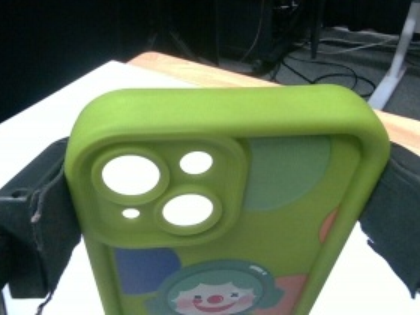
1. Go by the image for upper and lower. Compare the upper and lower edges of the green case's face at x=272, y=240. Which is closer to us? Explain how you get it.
Normal (right, down, forward): (0.14, 0.59, -0.79)
Result: Upper
